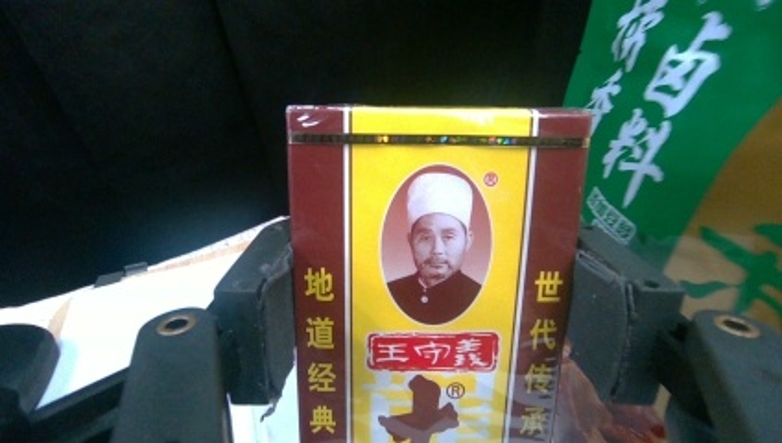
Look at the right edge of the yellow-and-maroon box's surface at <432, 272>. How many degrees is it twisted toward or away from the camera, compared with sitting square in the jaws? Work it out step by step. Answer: Normal (right, down, forward): x=0.00, y=0.20, z=-0.98
Line between the fingertips: x=1.00, y=0.01, z=0.01
Result: 0 degrees.
